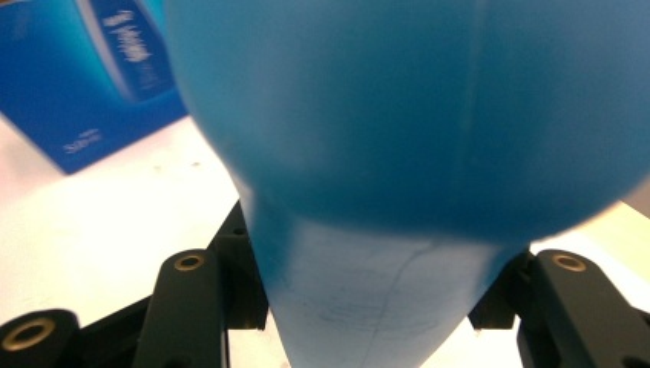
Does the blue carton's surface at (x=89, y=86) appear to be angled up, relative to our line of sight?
Nope
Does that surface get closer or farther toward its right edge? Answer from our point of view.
Farther
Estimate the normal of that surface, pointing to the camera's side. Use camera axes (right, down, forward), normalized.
[0.63, 0.64, -0.44]
